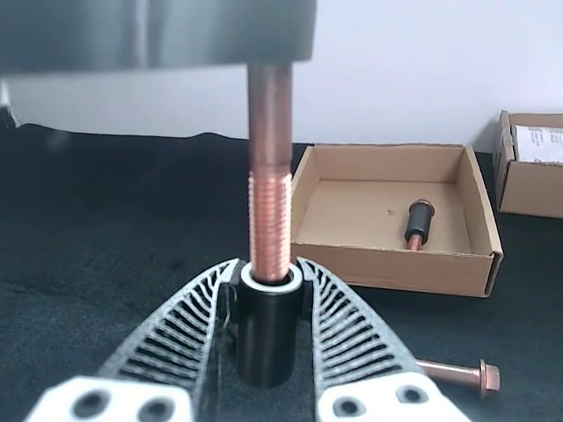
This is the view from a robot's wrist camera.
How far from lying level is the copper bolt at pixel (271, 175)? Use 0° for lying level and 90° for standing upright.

75 degrees.

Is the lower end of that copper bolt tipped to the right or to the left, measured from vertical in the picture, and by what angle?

1 degree left.

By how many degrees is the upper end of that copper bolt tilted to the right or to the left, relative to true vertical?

9 degrees right.

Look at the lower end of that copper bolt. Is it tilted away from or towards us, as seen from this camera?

Away.

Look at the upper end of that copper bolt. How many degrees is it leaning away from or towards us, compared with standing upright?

12 degrees away.

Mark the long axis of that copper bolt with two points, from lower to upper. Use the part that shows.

(269, 282) and (273, 64)

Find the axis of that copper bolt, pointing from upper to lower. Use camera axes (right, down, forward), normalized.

(-0.03, 0.92, 0.39)

